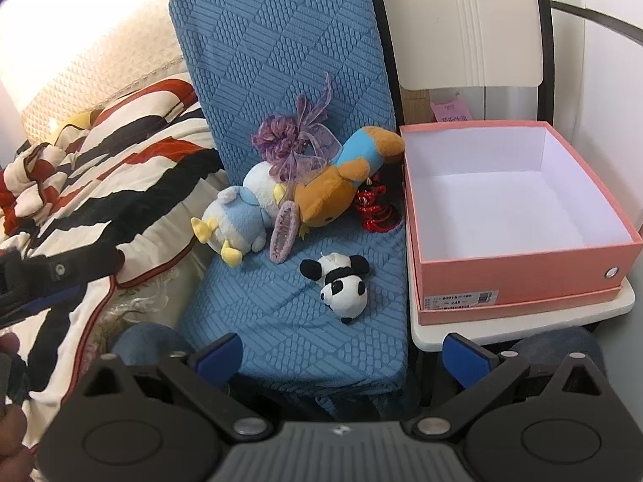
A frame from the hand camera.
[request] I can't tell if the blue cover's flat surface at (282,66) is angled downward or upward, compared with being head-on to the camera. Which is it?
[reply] Downward.
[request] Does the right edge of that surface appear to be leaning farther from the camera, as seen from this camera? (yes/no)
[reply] No.
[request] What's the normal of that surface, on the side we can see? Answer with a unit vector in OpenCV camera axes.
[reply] (-0.23, 0.64, -0.73)
